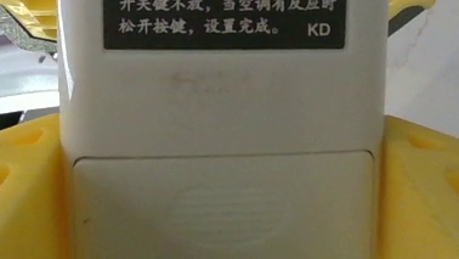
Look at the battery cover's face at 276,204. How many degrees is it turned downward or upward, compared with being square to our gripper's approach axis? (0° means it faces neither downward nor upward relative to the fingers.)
up by 21 degrees
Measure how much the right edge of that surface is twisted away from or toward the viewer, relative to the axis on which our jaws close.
away by 3 degrees
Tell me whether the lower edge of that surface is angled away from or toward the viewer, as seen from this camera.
away
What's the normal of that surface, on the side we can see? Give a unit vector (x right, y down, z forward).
x=0.07, y=0.42, z=-0.91
